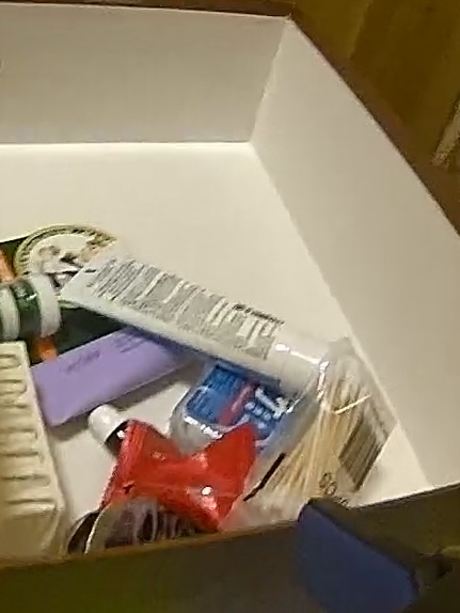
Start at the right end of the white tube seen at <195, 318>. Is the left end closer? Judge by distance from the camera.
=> no
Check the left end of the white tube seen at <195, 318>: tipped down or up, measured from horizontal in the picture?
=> up
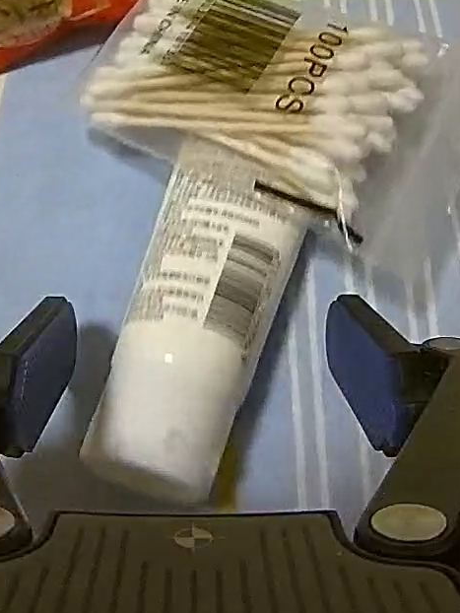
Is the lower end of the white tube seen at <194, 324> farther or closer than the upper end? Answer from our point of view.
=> closer
